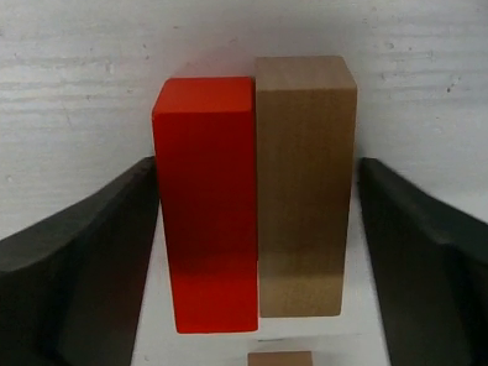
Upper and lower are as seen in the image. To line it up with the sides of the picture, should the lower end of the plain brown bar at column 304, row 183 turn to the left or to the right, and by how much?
Turn it right by 2 degrees.
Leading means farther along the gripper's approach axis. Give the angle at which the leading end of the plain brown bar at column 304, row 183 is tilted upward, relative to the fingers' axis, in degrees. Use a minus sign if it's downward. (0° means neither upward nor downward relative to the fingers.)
62
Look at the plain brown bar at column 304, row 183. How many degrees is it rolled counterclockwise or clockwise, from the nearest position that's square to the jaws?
0 degrees.
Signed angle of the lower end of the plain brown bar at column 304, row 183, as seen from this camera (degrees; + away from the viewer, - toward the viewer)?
35
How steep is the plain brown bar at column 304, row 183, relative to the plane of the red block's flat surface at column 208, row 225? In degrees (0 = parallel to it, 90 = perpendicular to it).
0 degrees.
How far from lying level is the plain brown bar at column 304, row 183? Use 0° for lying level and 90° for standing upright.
1 degree.
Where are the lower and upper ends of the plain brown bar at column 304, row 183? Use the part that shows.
column 299, row 319 and column 308, row 56
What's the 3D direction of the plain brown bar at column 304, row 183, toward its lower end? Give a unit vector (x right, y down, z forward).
(0.02, 0.85, 0.53)
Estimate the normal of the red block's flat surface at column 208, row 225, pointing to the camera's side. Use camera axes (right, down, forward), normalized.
(-0.01, 0.53, -0.85)
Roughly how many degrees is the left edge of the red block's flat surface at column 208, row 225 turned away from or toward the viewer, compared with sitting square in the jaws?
Toward by 2 degrees.
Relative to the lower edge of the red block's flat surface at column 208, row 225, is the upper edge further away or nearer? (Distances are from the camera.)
Nearer.
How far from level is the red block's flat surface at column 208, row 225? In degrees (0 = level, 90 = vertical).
1 degree.
